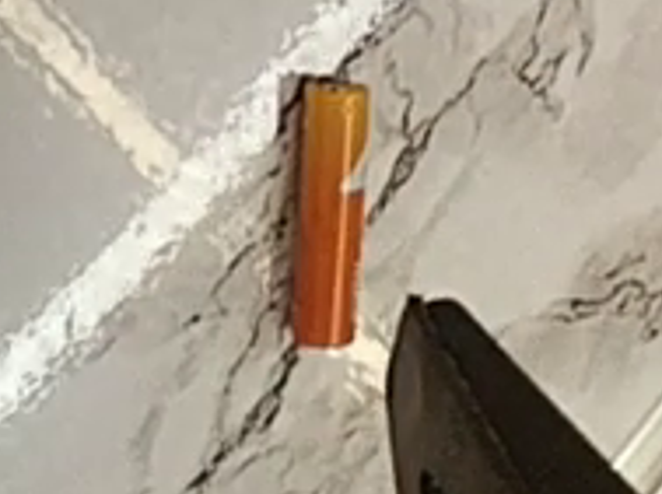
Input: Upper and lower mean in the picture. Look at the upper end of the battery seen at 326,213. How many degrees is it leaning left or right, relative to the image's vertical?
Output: right by 1 degree
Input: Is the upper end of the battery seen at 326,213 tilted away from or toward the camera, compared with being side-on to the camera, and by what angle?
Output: toward the camera by 13 degrees
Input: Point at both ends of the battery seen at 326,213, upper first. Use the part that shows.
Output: 327,78 and 322,348
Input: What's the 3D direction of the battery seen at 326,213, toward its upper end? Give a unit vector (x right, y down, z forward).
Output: x=0.01, y=-0.97, z=-0.25
